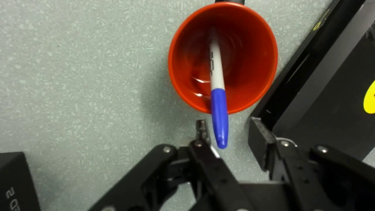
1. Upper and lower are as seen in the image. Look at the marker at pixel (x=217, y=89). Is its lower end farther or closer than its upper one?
Closer.
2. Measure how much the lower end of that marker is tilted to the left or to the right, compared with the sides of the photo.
5° right.
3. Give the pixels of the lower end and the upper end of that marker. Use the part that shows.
(x=222, y=148) and (x=212, y=27)
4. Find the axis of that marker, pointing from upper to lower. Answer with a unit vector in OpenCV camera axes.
(-0.01, 0.86, -0.52)
